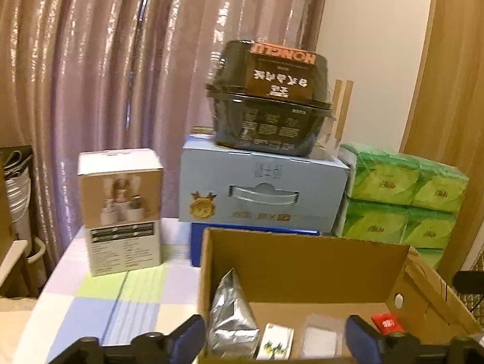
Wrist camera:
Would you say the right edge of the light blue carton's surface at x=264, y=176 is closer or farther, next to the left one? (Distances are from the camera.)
farther
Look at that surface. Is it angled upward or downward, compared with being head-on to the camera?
downward
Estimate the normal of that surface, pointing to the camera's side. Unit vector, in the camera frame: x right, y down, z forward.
(0.10, 0.30, -0.95)
